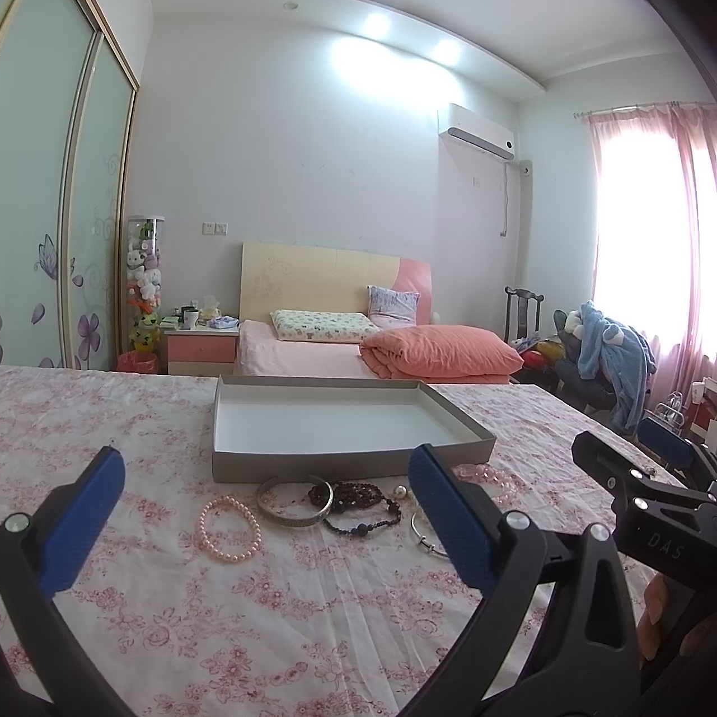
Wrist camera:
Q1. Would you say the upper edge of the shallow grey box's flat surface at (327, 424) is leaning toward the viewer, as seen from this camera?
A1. no

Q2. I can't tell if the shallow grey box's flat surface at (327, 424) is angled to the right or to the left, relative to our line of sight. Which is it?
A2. right

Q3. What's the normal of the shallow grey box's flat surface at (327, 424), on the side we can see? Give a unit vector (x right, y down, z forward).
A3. x=0.15, y=-0.95, z=-0.28

